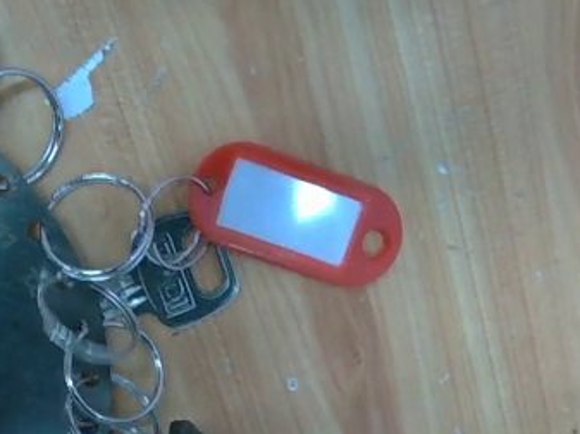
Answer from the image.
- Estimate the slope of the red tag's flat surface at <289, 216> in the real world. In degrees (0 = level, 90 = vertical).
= 2°
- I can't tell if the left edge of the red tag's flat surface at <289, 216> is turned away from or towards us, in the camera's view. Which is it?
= towards
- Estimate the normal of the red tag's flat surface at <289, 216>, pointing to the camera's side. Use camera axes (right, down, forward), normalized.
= x=0.37, y=0.08, z=-0.93
